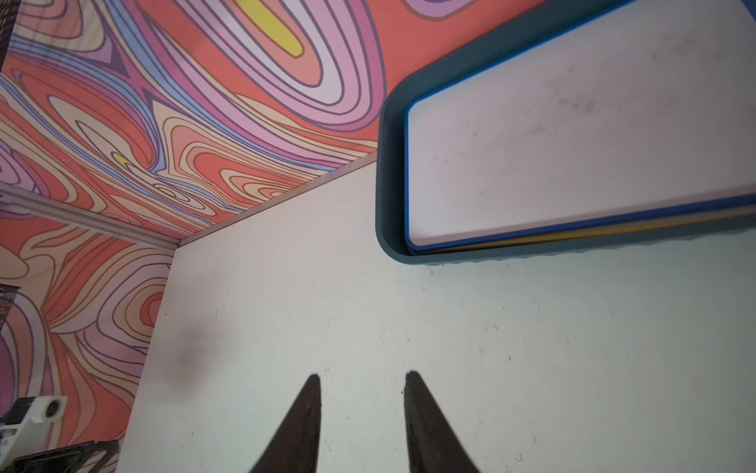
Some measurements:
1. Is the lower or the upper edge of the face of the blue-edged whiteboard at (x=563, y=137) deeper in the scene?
the upper edge
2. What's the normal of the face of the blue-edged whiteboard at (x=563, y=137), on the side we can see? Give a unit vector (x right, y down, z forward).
(-0.50, -0.31, -0.81)
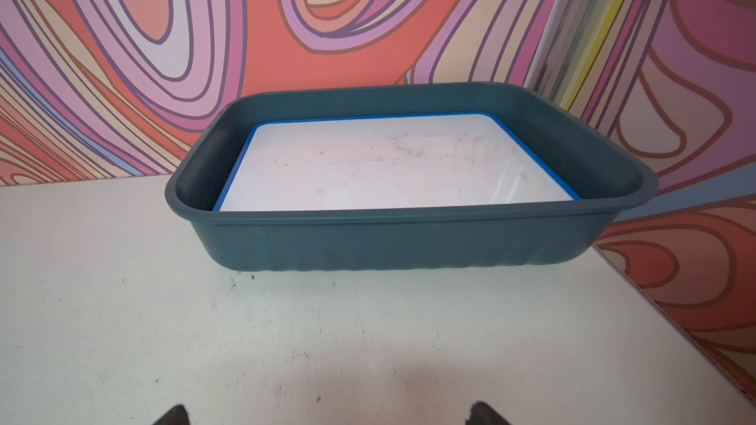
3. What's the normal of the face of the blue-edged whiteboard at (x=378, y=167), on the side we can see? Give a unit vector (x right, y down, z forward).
(0.07, -0.80, -0.59)
